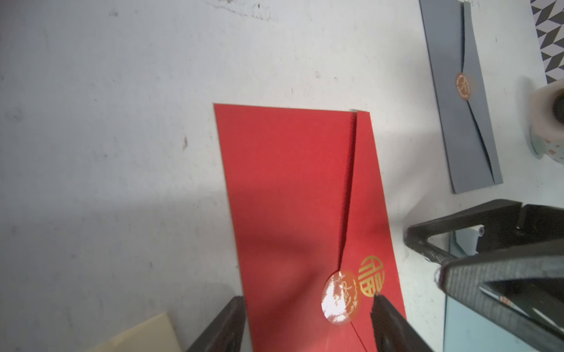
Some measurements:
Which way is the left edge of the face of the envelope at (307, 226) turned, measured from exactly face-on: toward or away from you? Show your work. Normal (right, down, forward): [0.37, -0.17, -0.92]
Result: Toward me.
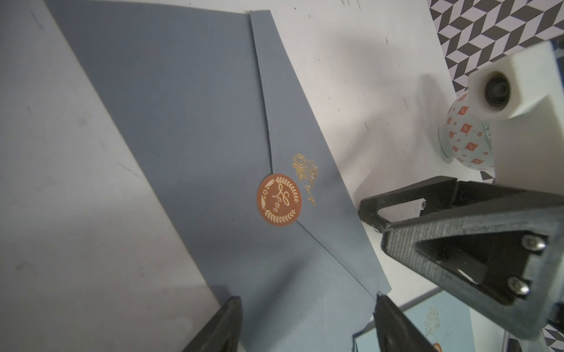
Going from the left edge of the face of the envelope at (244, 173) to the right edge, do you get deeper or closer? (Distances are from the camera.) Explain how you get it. Normal (right, down, forward): [0.49, -0.21, -0.85]
Result: Deeper.
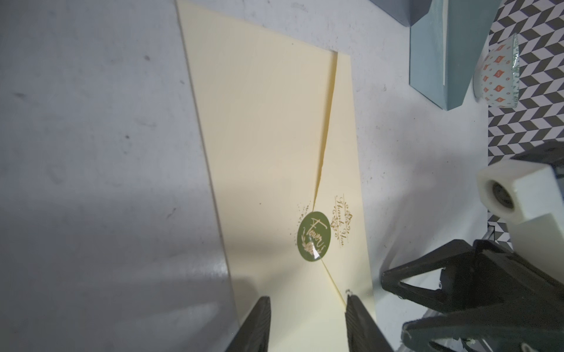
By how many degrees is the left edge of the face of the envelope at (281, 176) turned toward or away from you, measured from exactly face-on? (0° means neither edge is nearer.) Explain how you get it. Normal (right, down, forward): [0.56, -0.03, -0.83]
Result: 34° toward me.
